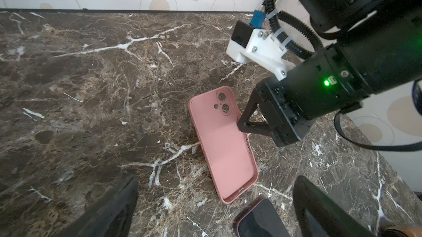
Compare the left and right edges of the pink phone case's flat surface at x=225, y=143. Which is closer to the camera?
left
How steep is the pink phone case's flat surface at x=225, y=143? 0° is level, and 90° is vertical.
26 deg
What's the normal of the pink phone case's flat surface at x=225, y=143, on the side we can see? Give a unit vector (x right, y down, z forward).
(0.44, 0.00, -0.90)
